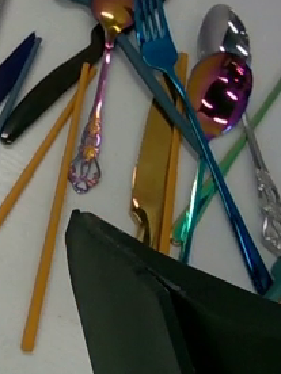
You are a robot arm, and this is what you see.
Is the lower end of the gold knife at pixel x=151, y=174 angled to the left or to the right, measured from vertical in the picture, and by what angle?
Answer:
7 degrees left.
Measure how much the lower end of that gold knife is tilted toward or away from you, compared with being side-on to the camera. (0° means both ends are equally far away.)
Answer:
18 degrees toward.
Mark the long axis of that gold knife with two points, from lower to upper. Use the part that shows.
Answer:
x=142, y=246 and x=160, y=102
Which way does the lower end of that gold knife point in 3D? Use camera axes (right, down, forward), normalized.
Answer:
x=-0.12, y=0.95, z=-0.28
